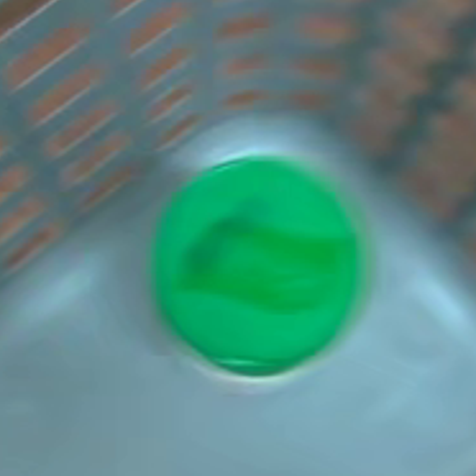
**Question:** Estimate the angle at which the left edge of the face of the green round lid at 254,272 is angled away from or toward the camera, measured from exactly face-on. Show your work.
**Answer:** Normal (right, down, forward): [-0.08, 0.04, -1.00]
Result: away by 4°

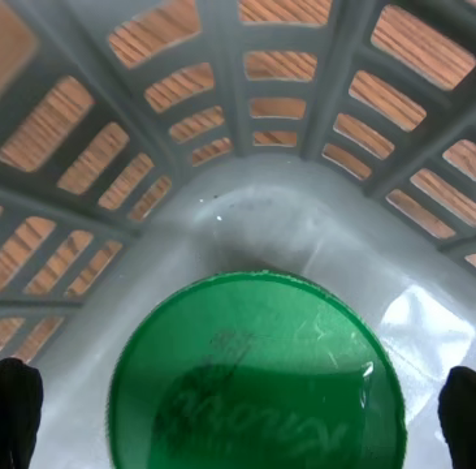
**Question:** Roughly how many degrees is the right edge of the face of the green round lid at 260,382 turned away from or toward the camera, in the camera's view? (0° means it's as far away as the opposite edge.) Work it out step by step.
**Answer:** Normal (right, down, forward): [-0.07, -0.10, -0.99]
Result: toward by 1°

